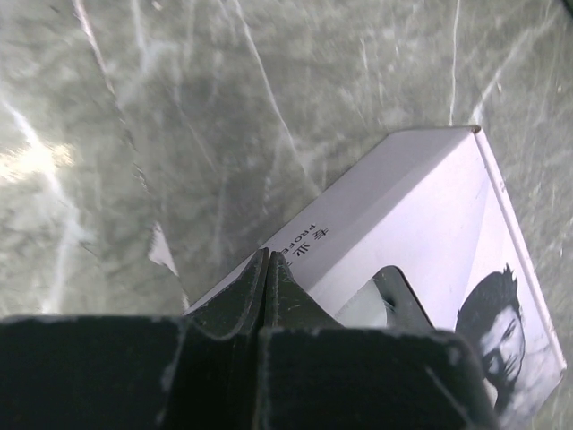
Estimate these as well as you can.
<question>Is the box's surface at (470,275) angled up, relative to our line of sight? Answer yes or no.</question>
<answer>no</answer>
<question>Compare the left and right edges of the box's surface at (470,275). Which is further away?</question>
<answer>the right edge</answer>
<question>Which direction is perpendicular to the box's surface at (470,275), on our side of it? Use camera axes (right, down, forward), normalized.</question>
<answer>x=0.43, y=0.14, z=-0.89</answer>
